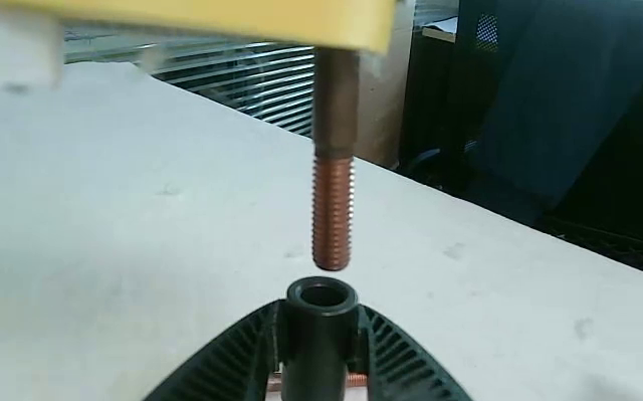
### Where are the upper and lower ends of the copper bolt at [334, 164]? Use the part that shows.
[338, 48] and [330, 270]

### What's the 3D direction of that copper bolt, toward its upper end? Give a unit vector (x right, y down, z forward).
x=0.02, y=-0.83, z=-0.55

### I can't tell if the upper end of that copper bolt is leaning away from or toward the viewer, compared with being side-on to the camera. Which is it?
toward

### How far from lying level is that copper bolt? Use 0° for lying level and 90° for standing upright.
82 degrees

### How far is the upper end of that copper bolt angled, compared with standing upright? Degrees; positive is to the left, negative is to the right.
5

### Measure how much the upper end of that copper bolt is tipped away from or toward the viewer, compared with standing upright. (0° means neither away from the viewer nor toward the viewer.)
toward by 5 degrees

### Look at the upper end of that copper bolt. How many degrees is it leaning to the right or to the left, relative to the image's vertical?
right by 2 degrees

